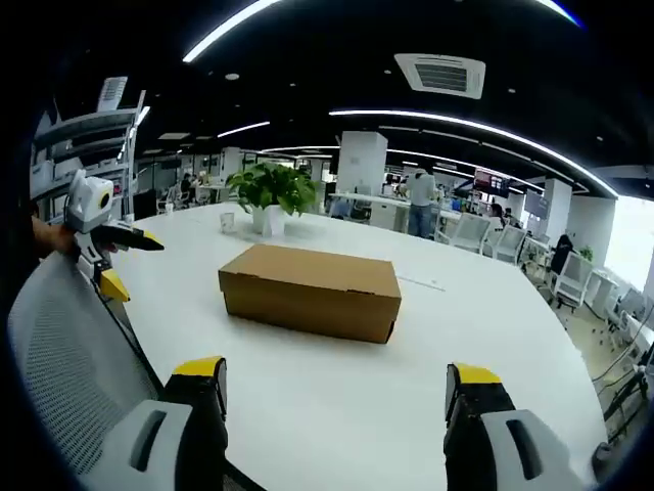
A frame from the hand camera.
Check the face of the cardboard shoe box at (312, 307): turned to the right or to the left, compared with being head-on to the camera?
to the left
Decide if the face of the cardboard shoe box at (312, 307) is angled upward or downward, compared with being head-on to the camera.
downward
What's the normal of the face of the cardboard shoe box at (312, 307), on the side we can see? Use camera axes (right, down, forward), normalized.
[-0.17, 0.30, -0.94]
